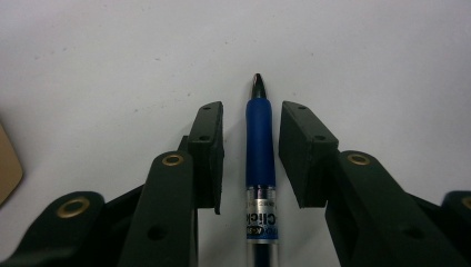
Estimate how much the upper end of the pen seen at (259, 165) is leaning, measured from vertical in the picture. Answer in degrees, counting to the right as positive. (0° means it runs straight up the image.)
-1

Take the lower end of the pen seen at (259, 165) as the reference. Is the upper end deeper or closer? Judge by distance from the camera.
deeper

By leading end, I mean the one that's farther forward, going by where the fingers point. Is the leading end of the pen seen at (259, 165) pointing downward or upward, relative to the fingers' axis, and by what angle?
50° upward

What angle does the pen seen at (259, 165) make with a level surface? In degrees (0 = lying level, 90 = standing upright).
1°

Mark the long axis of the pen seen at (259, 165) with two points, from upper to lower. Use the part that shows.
(257, 73) and (261, 266)

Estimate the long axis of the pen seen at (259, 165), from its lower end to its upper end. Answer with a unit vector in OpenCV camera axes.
(0.01, -0.92, 0.39)

